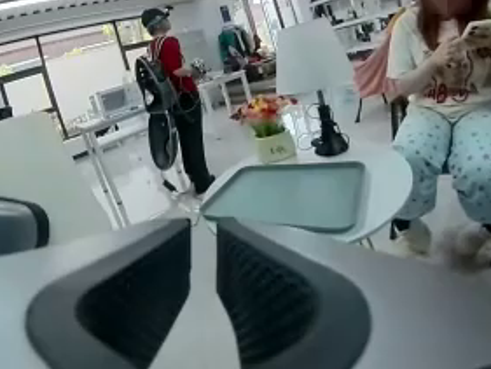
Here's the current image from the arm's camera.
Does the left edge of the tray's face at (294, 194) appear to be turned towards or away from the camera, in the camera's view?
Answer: Away from the camera
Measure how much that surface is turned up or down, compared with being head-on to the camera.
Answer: 58° up
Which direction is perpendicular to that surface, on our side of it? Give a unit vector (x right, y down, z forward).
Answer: [-0.24, -0.86, -0.46]
